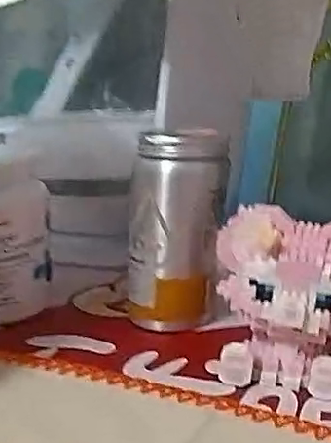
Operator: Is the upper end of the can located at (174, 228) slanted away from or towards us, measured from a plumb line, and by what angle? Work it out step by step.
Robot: Ends: upper (186, 128); lower (166, 330)
Axis, lower to upper (right, down, forward): (0.05, -0.98, -0.20)
Up: (0.02, -0.96, -0.29)
Result: 5° away
